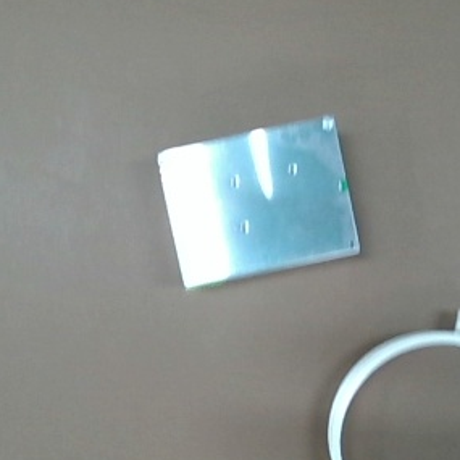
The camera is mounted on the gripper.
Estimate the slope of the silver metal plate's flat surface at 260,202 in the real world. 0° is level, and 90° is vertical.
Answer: 0°
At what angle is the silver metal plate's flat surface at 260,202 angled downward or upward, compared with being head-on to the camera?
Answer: Up by 6°
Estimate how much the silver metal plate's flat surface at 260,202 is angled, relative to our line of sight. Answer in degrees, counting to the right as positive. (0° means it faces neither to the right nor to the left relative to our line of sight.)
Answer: 0
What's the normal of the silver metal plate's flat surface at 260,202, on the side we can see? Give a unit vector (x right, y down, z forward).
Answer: [-0.05, -0.06, -1.00]
